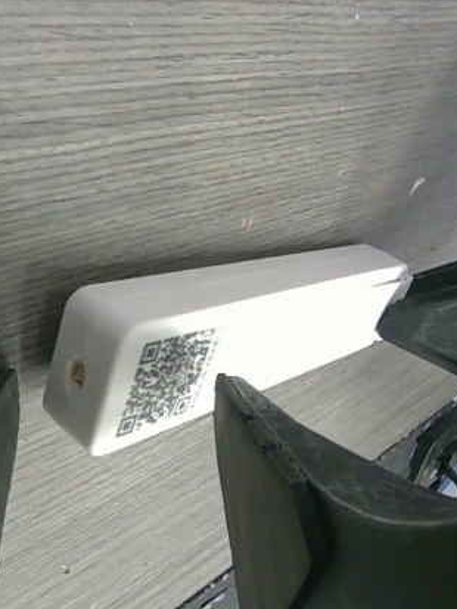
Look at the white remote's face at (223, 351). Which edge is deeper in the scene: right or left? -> Right
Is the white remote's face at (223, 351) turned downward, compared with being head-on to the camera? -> Yes
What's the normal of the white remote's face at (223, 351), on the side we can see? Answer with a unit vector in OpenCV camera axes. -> (0.75, 0.41, -0.52)
